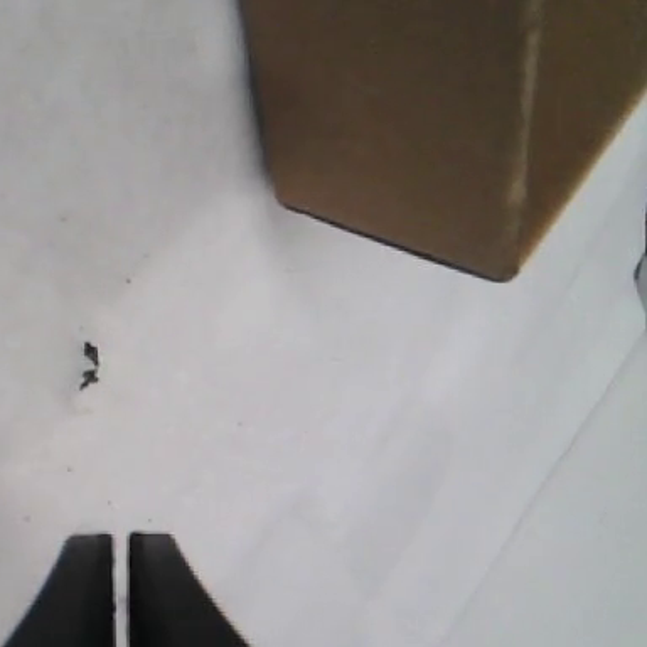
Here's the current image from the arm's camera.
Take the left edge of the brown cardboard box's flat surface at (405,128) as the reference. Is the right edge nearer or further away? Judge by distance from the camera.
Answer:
nearer
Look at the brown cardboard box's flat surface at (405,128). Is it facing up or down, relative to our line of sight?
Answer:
down
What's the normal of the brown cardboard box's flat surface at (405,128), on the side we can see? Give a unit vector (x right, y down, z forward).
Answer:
(-0.52, 0.70, -0.49)
